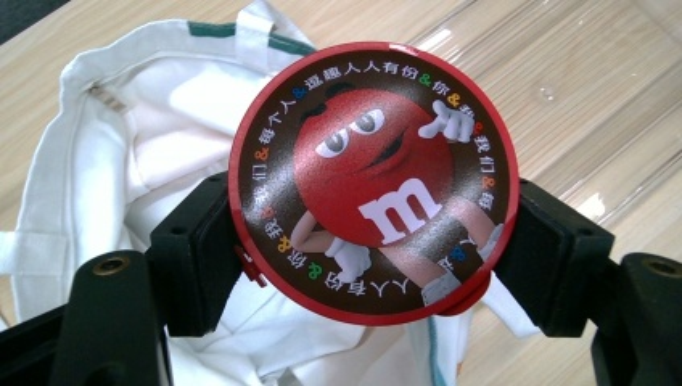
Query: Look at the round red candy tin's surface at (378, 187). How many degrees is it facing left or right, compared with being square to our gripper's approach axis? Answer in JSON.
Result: {"direction": "none", "degrees": 0}
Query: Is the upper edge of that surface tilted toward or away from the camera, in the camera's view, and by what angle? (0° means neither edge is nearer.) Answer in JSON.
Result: {"direction": "away", "degrees": 7}
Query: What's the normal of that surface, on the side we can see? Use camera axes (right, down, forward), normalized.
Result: (0.00, -0.11, -0.99)
